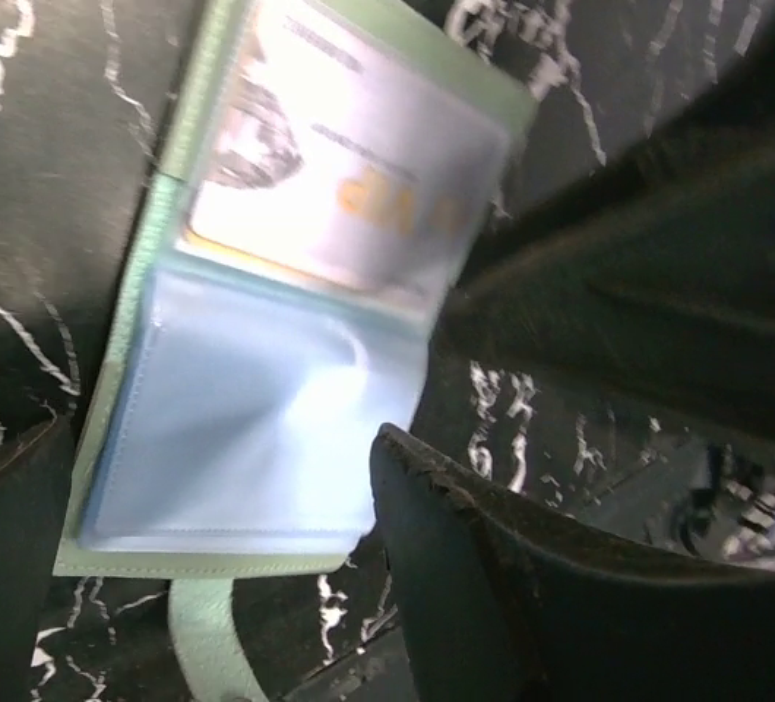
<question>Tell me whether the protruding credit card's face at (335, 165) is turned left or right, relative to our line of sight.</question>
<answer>right</answer>
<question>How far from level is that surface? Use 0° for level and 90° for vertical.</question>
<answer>1 degree</answer>
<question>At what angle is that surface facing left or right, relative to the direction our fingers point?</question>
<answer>right by 31 degrees</answer>
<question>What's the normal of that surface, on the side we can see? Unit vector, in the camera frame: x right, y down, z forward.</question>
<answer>(0.65, 0.32, -0.69)</answer>
